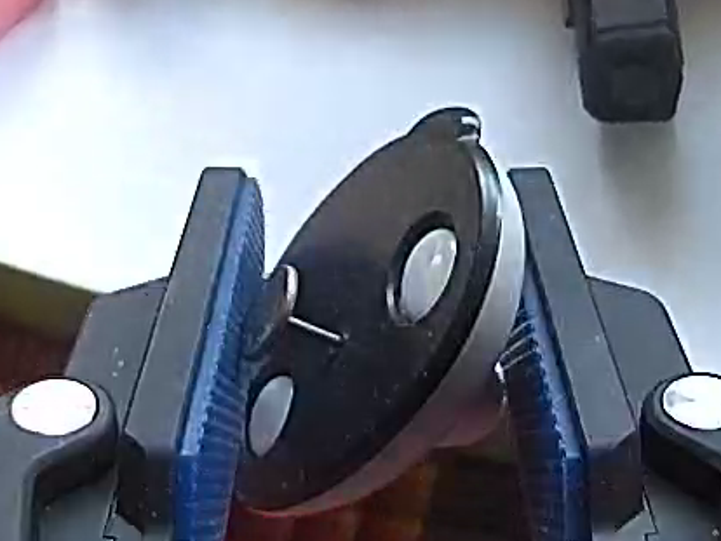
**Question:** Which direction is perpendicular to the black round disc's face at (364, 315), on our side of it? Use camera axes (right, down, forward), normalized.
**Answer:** [-0.76, -0.33, -0.56]

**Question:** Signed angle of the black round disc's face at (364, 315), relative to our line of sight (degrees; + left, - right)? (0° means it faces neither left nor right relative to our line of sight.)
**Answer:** 52

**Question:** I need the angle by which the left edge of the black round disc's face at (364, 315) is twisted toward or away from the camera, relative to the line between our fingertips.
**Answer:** 49° away

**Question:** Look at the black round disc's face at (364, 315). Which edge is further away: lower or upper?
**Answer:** Upper

